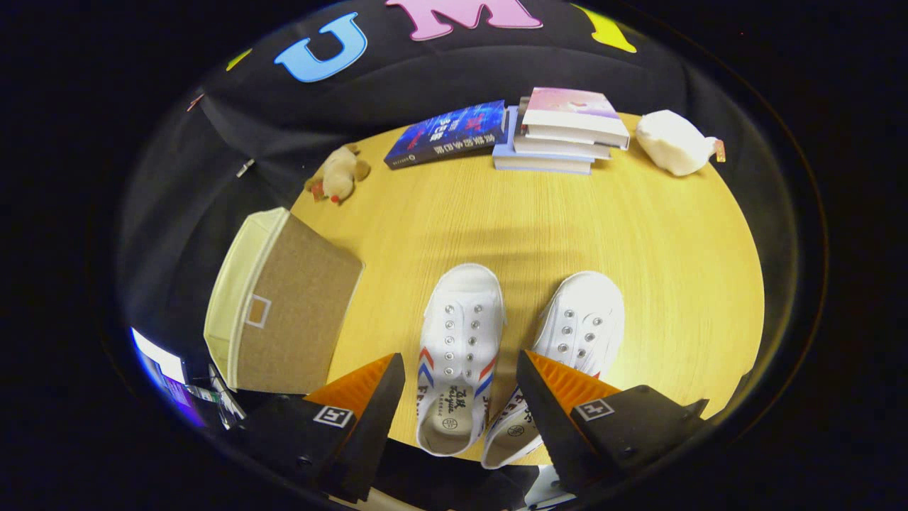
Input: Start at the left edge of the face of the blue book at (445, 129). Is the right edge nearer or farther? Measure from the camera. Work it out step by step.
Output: Normal (right, down, forward): (-0.44, -0.43, -0.78)
Result: nearer
